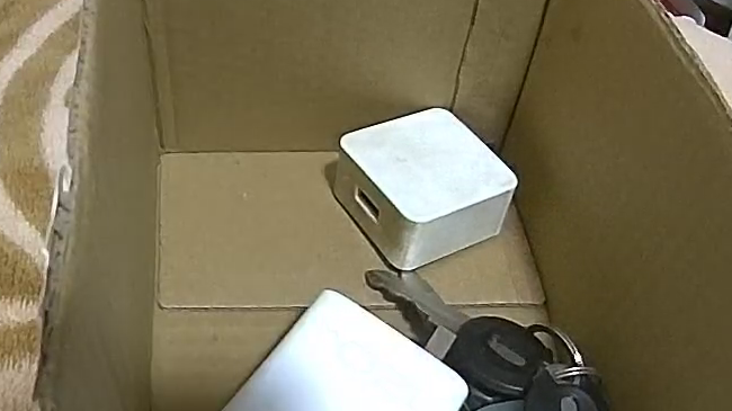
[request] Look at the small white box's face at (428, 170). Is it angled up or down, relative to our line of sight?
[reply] up
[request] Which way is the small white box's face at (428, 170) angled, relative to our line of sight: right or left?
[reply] right
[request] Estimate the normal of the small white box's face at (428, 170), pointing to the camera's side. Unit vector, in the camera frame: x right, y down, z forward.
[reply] x=0.12, y=-0.67, z=-0.73
